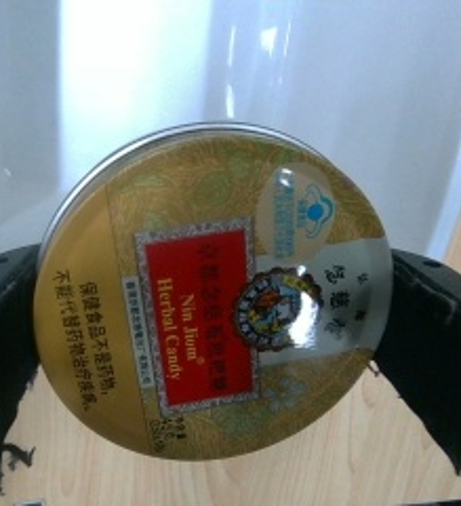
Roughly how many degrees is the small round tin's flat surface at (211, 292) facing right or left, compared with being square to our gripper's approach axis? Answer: Right by 5°
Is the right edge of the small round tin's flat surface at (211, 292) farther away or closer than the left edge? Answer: Farther away
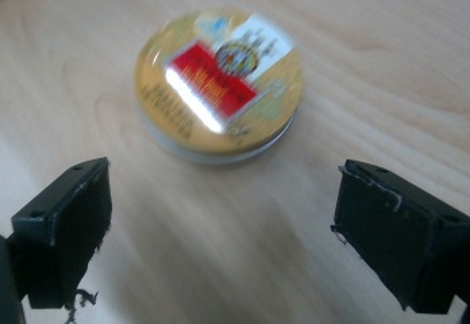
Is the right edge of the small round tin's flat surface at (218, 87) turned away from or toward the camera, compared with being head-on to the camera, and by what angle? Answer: Away by 3°
